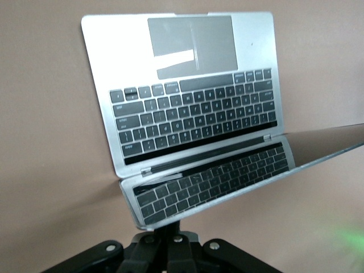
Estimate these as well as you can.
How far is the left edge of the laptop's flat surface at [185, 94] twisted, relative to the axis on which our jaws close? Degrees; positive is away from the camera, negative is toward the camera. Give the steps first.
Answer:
Normal (right, down, forward): x=0.36, y=0.09, z=-0.93
Line between the fingertips: x=1.00, y=-0.02, z=-0.01
Result: -21
